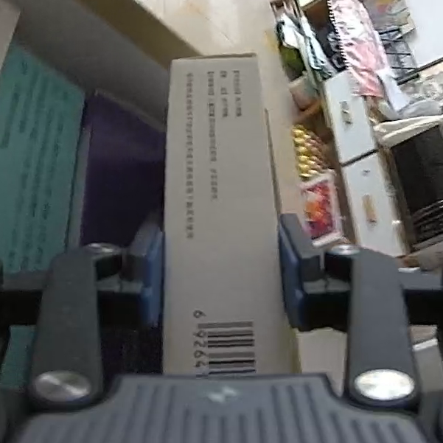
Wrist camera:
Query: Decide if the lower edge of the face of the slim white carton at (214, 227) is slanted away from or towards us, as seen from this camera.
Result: Towards us
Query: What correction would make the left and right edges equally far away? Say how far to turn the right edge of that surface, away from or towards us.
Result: Turn it away from us by 3°
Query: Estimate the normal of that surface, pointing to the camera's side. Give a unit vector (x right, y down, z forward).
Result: [-0.04, -0.34, -0.94]
